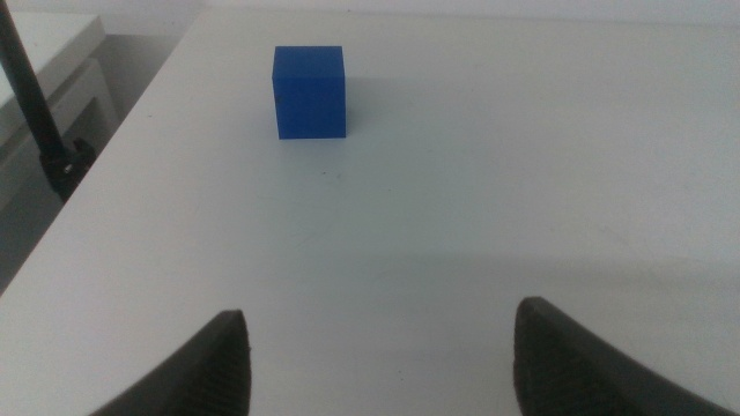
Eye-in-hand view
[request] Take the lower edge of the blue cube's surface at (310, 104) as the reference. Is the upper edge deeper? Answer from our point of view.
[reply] No.
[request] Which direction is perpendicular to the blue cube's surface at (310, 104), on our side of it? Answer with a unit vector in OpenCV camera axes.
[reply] (0.05, 0.66, -0.75)
